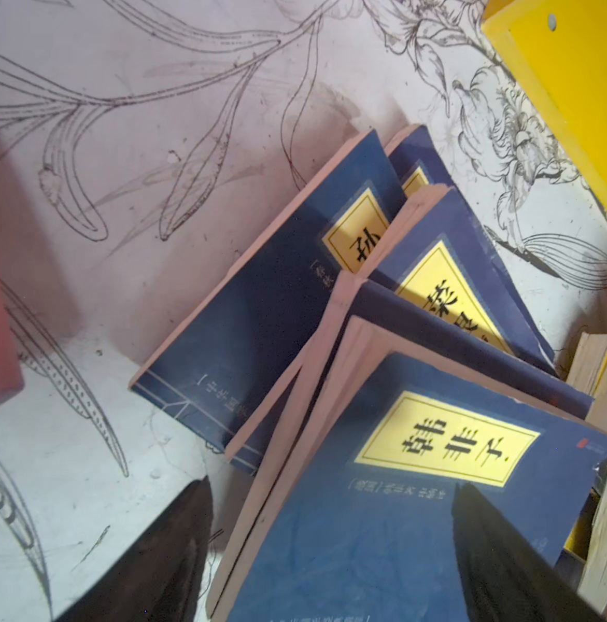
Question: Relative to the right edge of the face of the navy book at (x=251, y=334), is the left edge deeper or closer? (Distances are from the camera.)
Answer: closer

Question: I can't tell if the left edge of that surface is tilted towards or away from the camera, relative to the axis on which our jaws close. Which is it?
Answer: towards

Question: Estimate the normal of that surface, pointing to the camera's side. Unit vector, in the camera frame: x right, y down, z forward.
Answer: (0.46, 0.13, -0.88)

